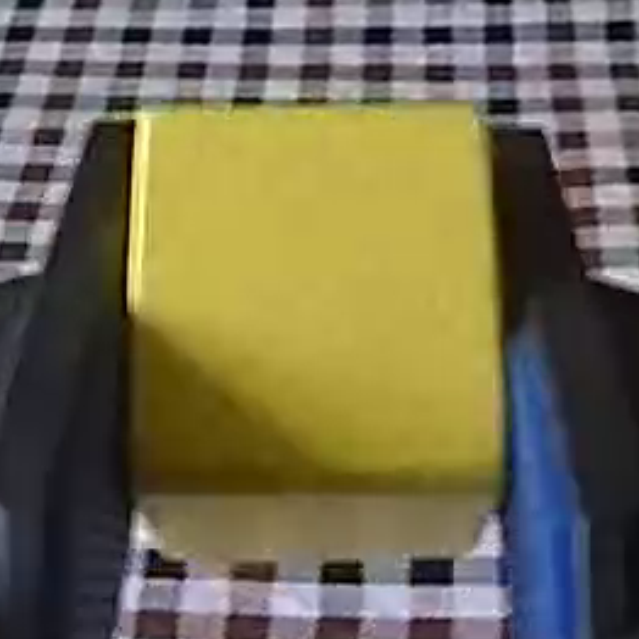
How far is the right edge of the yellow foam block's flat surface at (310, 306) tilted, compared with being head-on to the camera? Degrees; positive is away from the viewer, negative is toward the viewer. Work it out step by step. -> Normal (right, down, forward): (-0.02, -0.24, -0.97)
Result: -2
